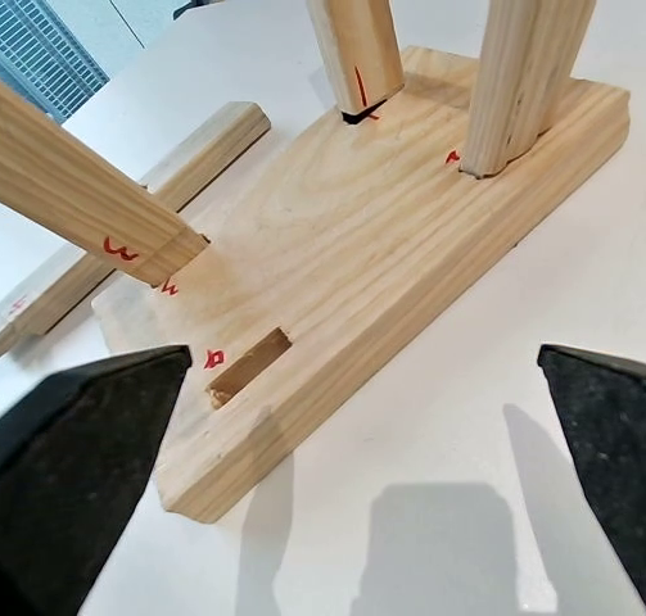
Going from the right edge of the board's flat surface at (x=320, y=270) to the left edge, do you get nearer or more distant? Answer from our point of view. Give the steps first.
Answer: Normal (right, down, forward): [-0.42, -0.54, -0.73]
Result: More distant
